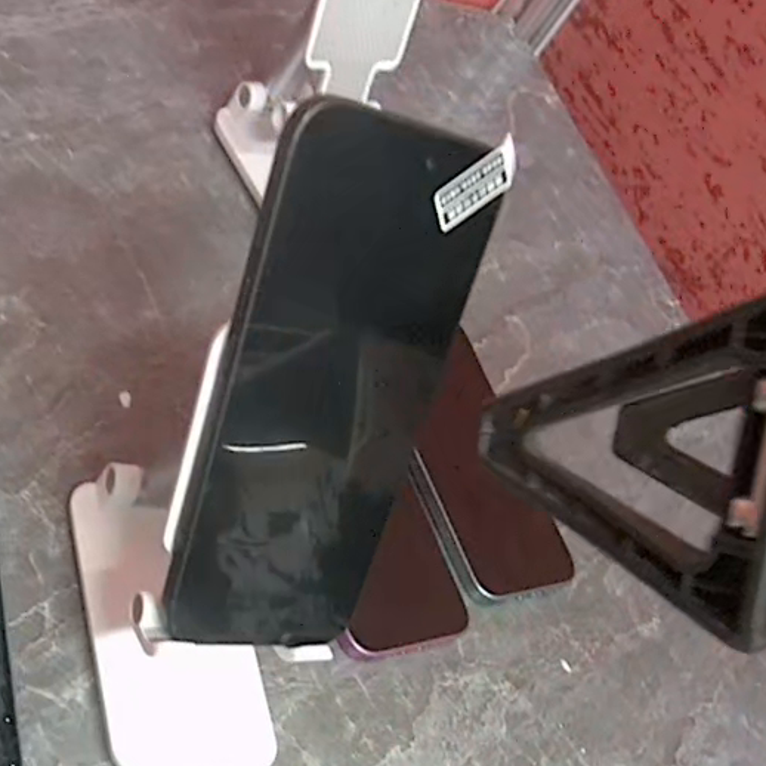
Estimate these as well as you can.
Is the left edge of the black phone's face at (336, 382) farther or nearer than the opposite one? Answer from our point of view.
Nearer.
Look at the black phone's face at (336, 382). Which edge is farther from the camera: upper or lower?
Lower.
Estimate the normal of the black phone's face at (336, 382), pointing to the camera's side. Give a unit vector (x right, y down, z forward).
[0.53, 0.35, -0.77]
